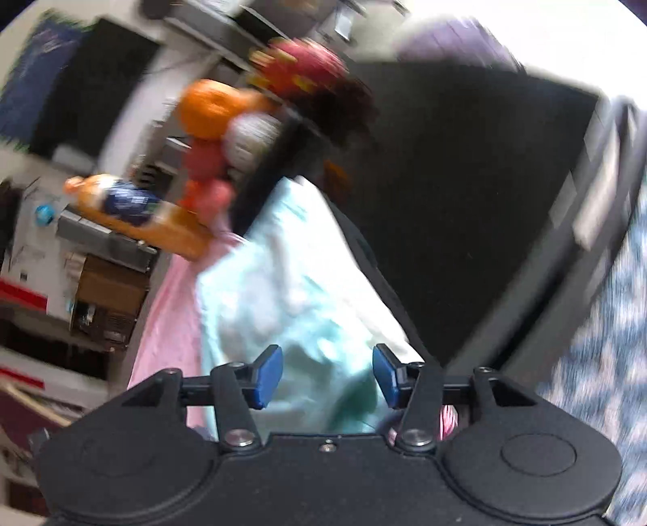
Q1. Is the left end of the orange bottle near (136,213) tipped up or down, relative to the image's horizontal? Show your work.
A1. Ends: left (65,182); right (210,244)
Result: up

